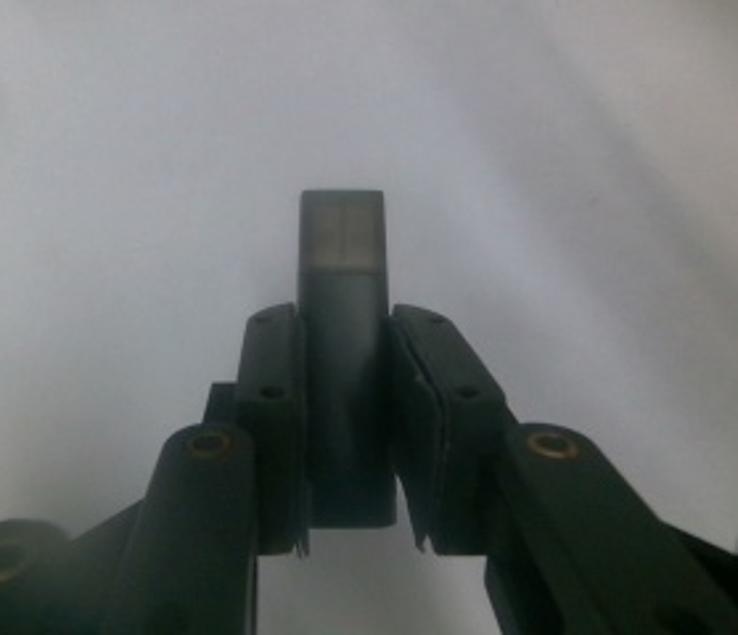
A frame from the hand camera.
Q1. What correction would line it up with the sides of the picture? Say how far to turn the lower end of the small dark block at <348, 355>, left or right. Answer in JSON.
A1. {"turn": "left", "degrees": 2}

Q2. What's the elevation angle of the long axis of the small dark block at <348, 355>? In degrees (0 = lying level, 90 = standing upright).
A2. 15 degrees

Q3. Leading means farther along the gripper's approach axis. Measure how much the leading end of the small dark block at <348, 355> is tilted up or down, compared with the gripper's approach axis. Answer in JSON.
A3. {"direction": "up", "degrees": 67}

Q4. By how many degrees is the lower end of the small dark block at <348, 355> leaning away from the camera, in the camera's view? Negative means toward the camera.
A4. -1

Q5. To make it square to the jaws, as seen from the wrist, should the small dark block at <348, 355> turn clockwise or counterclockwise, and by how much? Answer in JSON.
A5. {"turn": "clockwise", "degrees": 2}

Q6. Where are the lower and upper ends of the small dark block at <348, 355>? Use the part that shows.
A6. <353, 527> and <342, 189>

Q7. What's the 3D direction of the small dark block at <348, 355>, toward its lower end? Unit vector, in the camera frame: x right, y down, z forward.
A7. x=0.04, y=1.00, z=-0.08

